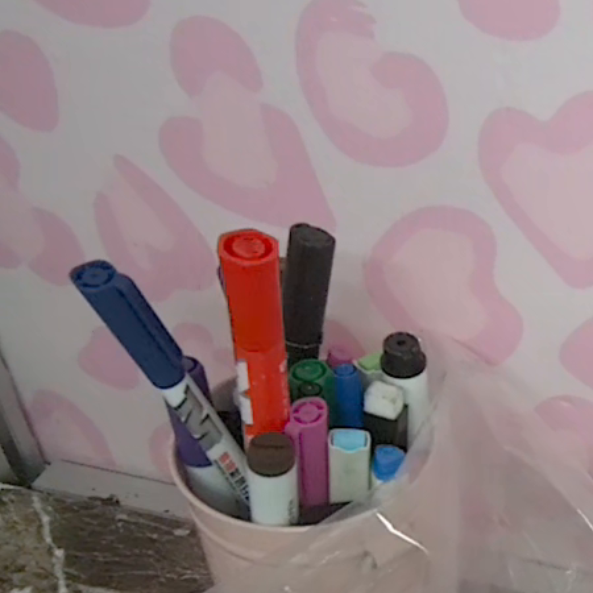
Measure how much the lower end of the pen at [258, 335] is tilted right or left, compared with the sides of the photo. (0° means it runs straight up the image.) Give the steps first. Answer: Ends: lower [273, 436]; upper [244, 229]
Result: 8 deg right.
